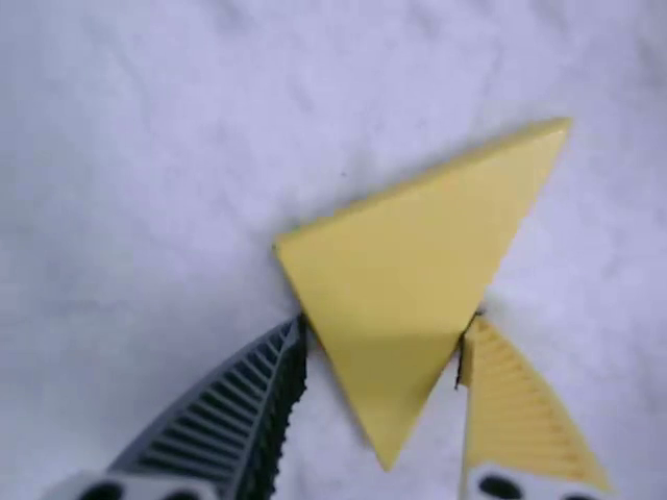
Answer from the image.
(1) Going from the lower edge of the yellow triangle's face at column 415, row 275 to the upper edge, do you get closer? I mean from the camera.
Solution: yep
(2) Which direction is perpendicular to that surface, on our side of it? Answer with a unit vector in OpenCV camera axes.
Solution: x=0.01, y=0.32, z=-0.95
